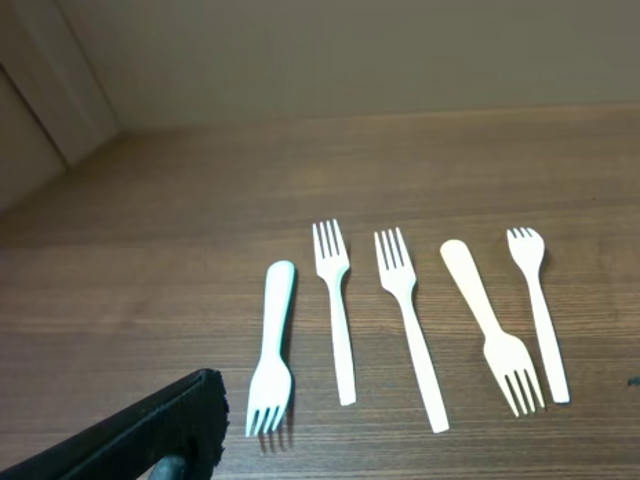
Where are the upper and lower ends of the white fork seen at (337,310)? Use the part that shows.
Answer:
(327,220) and (348,404)
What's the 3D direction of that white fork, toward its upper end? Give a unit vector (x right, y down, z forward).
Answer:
x=-0.05, y=-0.61, z=0.79
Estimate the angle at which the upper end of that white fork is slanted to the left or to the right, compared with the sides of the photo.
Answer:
7 degrees to the left
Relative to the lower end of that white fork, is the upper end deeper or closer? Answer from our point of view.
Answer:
deeper
